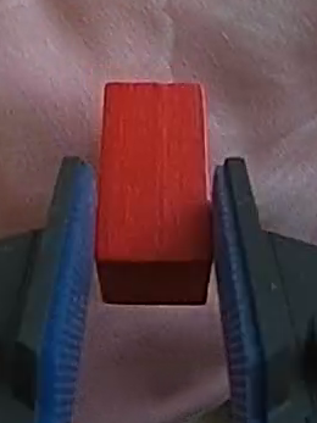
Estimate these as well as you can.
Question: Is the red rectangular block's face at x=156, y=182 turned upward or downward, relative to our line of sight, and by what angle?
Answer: 36° upward

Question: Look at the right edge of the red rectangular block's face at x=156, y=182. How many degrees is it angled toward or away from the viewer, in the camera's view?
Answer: 3° toward the viewer

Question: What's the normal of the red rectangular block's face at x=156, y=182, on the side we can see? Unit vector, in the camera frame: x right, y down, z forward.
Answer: (-0.04, -0.55, -0.83)

